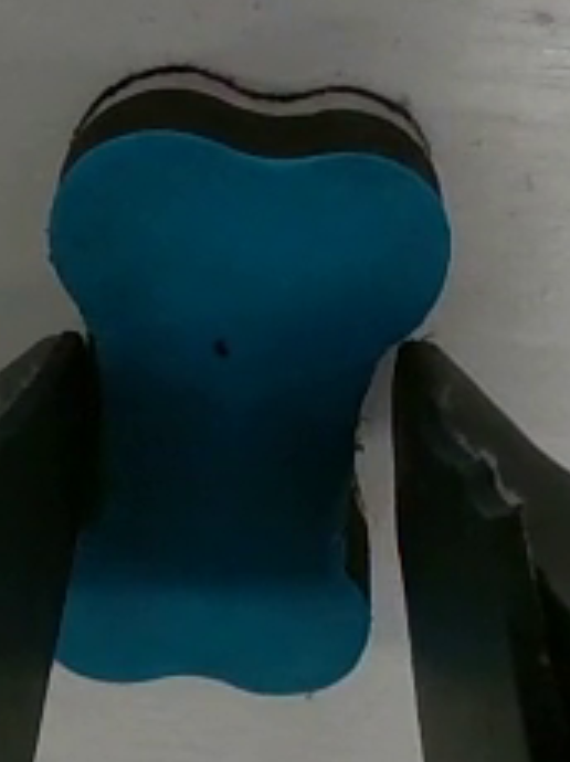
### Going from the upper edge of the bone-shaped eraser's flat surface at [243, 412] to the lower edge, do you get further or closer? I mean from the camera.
Further

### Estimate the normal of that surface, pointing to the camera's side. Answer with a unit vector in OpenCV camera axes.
[0.01, 0.57, -0.82]

